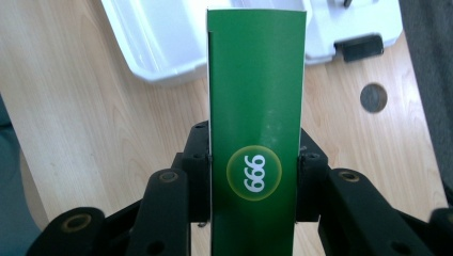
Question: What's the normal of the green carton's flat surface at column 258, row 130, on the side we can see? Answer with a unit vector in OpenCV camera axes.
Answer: x=-0.02, y=0.17, z=-0.98

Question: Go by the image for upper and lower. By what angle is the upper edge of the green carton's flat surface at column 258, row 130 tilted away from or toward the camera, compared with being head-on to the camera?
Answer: 11 degrees toward

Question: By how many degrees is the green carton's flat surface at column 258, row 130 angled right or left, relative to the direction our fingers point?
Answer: 2 degrees left

